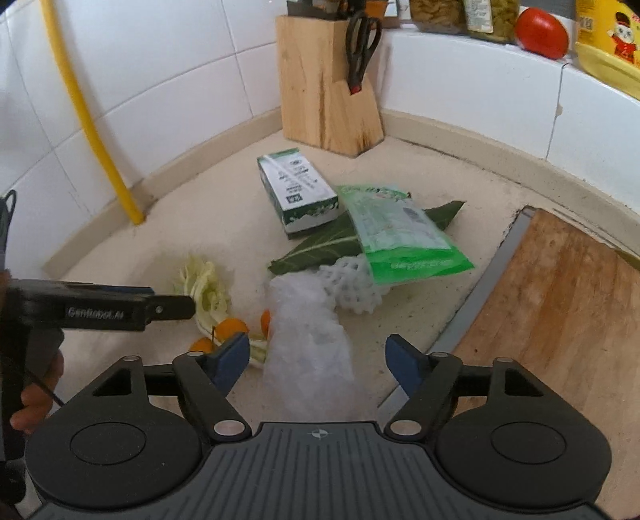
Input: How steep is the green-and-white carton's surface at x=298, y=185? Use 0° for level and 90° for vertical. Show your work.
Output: Normal (right, down, forward): x=-0.09, y=-0.70, z=-0.71
Up: x=-0.16, y=-0.68, z=-0.72
Result: 4°
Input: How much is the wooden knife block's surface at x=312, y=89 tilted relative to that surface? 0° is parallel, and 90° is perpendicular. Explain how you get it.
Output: Normal (right, down, forward): x=-0.69, y=0.59, z=-0.41
Other normal: x=-0.09, y=-0.70, z=-0.71
Result: 87°
